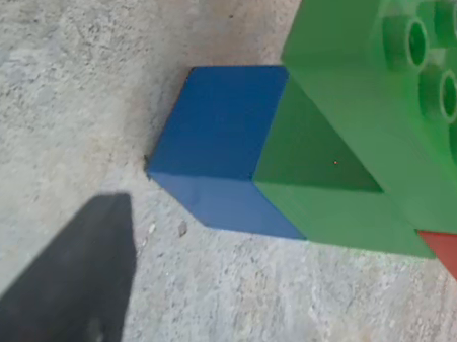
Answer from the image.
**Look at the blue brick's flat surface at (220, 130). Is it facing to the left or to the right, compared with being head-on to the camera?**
To the left

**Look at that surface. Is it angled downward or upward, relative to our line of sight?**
Upward

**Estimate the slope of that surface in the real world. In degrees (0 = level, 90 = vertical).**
90°

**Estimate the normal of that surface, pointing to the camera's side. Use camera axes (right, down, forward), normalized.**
x=-0.57, y=-0.40, z=-0.72

